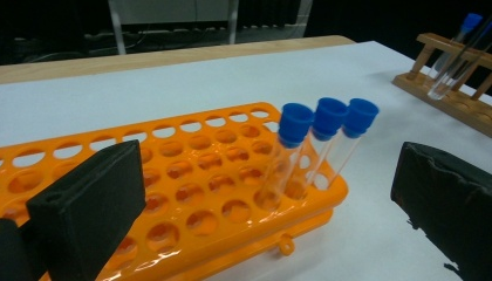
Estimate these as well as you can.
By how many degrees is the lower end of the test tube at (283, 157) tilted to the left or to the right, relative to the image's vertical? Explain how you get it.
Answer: Ends: lower (266, 209); upper (301, 105)
Result: to the left by 19°
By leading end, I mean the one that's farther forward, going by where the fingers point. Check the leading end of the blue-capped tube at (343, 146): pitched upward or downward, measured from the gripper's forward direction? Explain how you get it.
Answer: Ends: lower (318, 188); upper (369, 101)
Axis, upper to lower (right, down, forward): (-0.14, 0.71, 0.69)
Fingers: (-0.01, -0.30, 0.95)
Result: downward
